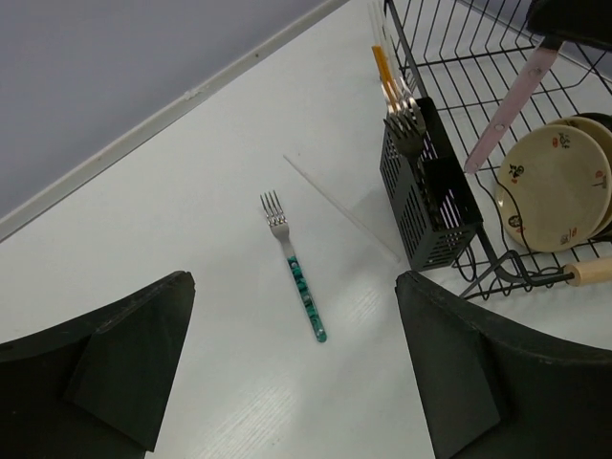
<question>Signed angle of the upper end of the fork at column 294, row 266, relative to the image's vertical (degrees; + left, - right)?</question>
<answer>21</answer>
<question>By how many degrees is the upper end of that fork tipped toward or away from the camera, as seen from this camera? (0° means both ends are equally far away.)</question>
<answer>23° away</answer>
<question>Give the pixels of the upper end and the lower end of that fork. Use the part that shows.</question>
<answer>column 266, row 193 and column 323, row 342</answer>
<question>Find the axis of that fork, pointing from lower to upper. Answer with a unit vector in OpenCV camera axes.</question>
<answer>x=-0.35, y=-0.82, z=0.45</answer>
